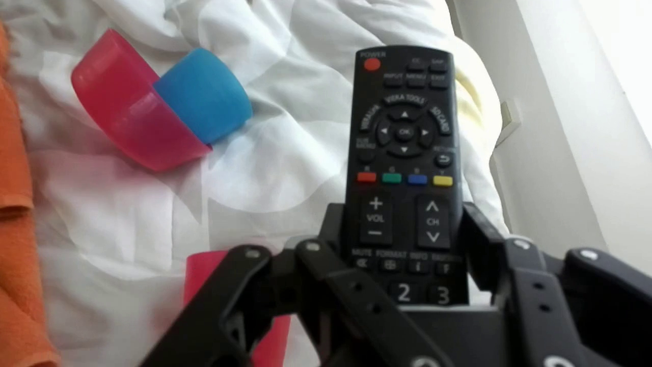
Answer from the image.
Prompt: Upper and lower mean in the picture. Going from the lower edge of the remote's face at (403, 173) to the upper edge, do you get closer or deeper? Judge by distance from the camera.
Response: deeper

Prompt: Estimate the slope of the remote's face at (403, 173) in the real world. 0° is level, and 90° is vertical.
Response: 16°

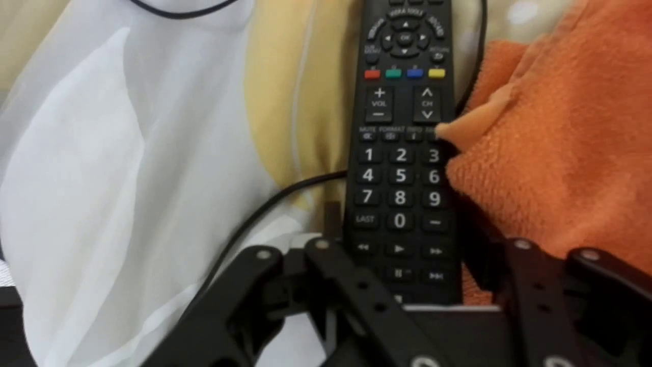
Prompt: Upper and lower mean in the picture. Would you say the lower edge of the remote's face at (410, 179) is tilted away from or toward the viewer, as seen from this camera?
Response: toward

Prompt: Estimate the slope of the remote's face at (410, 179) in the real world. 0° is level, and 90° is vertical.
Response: 7°

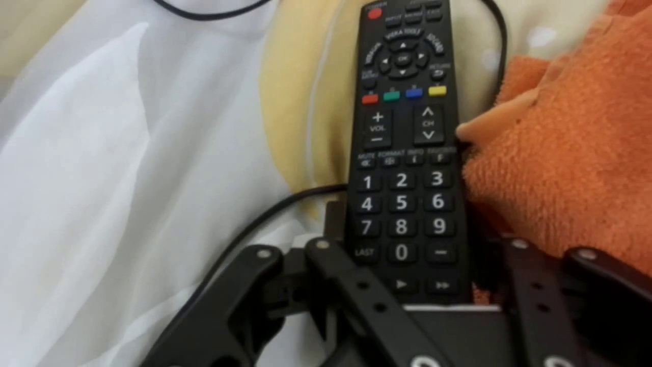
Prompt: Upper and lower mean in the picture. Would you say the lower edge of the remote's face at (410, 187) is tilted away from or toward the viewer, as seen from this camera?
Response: toward

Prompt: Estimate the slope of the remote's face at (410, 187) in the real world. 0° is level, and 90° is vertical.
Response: 12°

